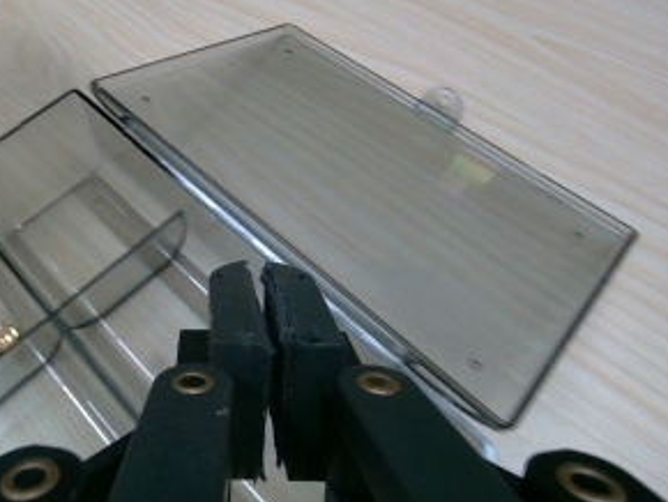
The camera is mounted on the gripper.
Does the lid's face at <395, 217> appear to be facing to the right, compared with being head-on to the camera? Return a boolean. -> true
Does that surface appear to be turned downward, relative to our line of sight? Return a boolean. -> false
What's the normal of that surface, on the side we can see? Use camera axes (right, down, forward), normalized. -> [0.13, -0.49, -0.86]
